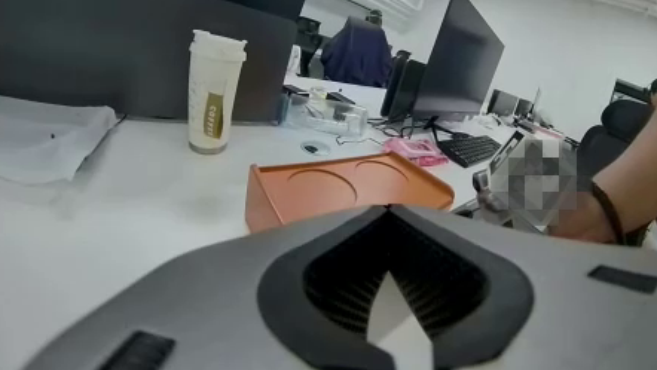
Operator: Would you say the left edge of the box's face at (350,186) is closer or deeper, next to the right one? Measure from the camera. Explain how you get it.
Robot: Normal (right, down, forward): x=0.22, y=-0.77, z=-0.60
Result: closer
